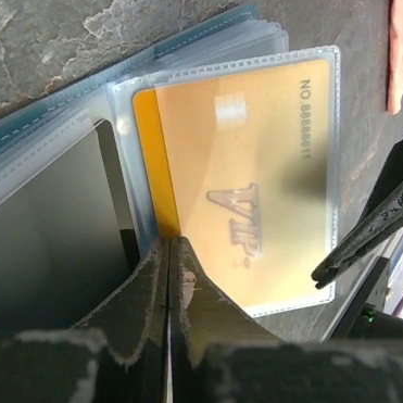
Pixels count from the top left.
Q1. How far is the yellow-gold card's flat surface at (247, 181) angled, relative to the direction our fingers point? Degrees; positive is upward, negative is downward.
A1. 21

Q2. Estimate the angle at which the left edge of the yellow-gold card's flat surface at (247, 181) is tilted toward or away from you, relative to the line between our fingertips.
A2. toward me by 4°

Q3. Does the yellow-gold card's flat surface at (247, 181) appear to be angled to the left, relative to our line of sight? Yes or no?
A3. no

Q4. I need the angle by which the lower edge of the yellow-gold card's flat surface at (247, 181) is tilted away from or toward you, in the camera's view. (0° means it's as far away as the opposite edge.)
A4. away from me by 30°

